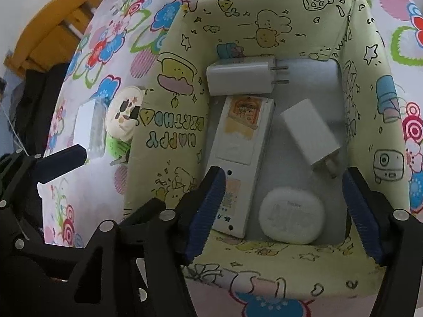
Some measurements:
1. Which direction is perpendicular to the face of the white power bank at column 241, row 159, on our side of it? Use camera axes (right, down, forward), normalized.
x=-0.40, y=-0.17, z=-0.90
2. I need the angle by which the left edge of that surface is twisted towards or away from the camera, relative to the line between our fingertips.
6 degrees away from the camera
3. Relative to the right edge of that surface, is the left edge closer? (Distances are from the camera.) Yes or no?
no
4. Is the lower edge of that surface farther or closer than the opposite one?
closer
